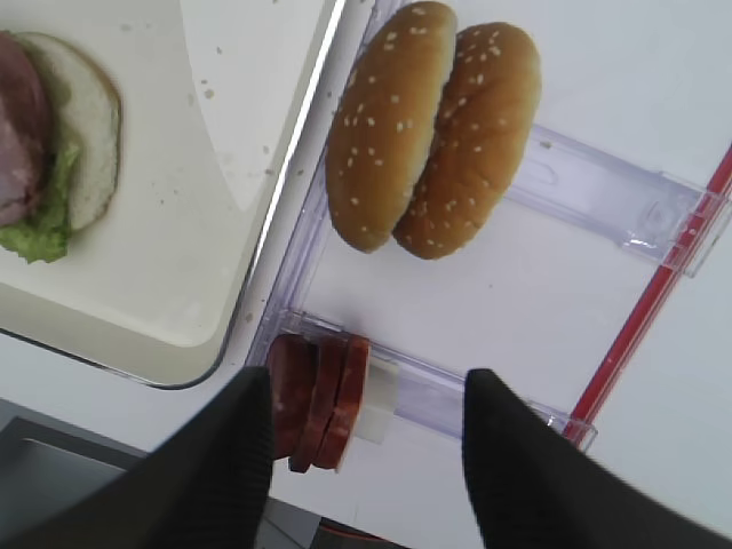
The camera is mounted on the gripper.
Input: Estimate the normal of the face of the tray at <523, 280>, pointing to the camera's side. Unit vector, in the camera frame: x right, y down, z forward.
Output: (-0.06, 0.33, -0.94)
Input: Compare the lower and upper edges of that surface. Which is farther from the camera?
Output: Lower
